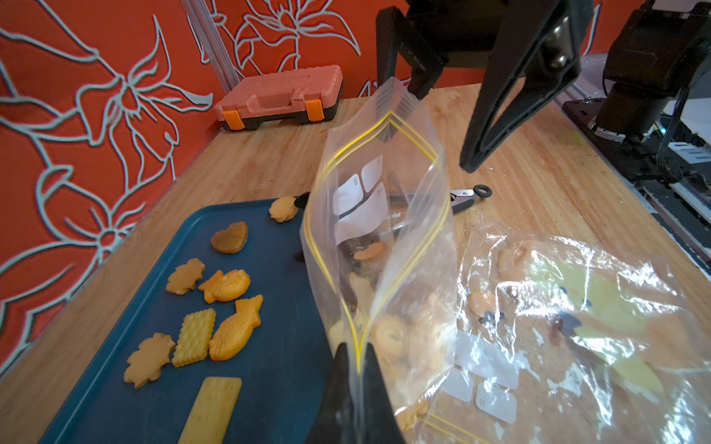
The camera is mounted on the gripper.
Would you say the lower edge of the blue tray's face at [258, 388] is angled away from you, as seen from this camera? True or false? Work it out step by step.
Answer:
Normal (right, down, forward): (-0.17, -0.68, -0.72)
Result: false
